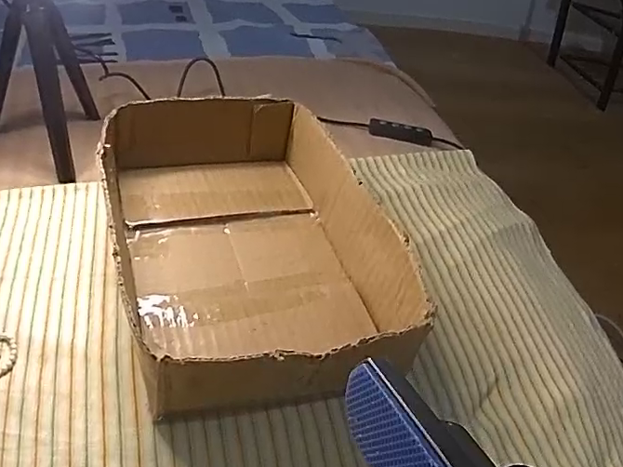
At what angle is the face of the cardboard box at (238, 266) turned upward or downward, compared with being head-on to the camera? Up by 47°
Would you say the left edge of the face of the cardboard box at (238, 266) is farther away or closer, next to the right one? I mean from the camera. Closer
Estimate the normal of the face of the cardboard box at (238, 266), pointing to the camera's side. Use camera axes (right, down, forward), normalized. (0.18, -0.76, -0.62)
